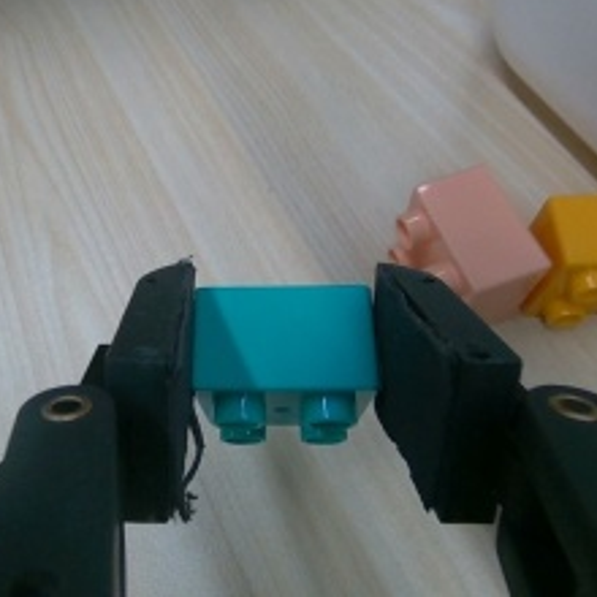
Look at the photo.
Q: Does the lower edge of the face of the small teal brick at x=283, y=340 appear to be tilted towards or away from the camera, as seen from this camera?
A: Towards.
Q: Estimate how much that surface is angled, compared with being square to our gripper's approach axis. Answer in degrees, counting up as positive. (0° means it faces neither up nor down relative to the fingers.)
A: 43
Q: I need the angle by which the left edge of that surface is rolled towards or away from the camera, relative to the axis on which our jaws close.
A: Away by 1 degree.
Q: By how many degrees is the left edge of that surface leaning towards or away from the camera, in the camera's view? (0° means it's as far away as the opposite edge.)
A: Towards by 4 degrees.
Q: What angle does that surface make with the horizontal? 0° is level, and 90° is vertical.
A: 6 degrees.
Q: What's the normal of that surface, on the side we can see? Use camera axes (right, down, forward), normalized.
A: x=0.09, y=-0.38, z=-0.92
